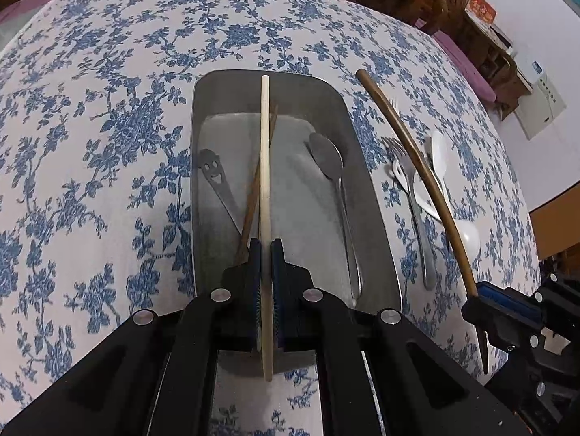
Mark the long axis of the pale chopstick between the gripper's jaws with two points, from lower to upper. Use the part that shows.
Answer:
(268, 381) and (263, 74)
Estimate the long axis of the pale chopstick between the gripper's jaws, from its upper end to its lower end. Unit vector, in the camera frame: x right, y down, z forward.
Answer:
(0.05, 0.95, -0.30)
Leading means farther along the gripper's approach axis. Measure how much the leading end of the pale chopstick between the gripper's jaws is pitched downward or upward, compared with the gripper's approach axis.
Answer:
Upward by 49 degrees
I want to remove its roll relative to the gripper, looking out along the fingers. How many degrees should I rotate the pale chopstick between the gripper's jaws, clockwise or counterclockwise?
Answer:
Turn it clockwise by 1 degree
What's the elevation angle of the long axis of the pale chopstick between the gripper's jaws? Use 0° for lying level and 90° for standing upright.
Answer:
0 degrees
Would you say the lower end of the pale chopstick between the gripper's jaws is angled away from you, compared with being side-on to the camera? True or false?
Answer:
False
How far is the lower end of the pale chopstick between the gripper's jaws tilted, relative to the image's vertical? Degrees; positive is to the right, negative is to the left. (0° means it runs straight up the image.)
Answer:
1
